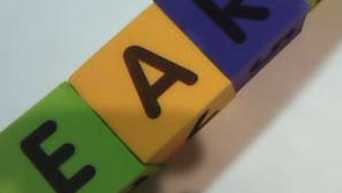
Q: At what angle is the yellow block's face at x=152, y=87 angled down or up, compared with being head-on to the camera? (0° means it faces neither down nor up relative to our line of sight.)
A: 8 deg up
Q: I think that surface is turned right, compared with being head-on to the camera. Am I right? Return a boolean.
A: false
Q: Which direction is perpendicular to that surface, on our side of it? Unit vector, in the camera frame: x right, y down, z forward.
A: x=-0.13, y=-0.12, z=-0.98
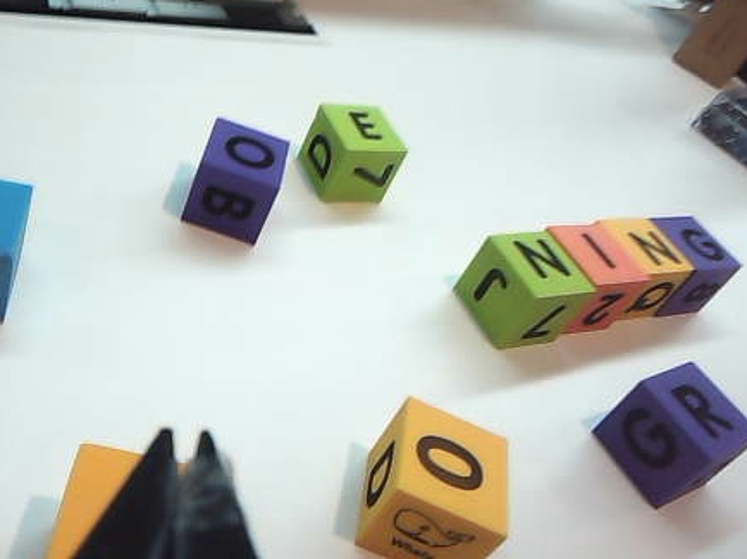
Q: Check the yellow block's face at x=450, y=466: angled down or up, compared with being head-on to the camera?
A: up
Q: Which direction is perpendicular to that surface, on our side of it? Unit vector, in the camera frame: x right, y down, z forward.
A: x=0.39, y=-0.67, z=-0.64
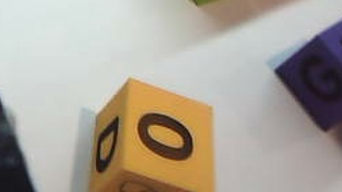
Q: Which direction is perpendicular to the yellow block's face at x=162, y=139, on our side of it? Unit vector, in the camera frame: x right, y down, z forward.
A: x=0.46, y=-0.44, z=-0.77
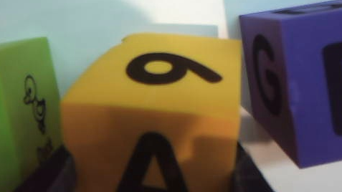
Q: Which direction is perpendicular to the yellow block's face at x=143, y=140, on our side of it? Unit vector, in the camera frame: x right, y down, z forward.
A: x=-0.15, y=0.38, z=-0.91
